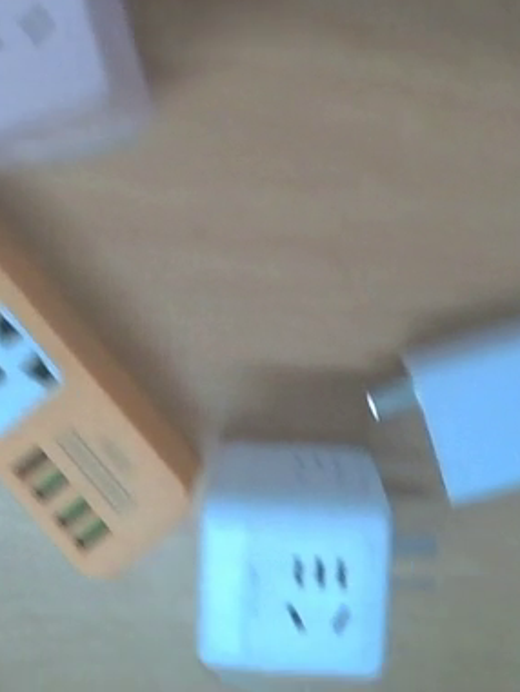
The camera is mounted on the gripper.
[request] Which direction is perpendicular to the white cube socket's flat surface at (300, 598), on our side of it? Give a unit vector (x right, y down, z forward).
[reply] x=0.00, y=0.15, z=-0.99
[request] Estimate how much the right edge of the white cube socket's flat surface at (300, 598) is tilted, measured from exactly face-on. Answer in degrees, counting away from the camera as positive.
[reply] 3
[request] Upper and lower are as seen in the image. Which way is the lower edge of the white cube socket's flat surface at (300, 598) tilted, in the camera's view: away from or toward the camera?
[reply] away
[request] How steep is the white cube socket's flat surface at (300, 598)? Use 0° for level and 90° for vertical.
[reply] 3 degrees
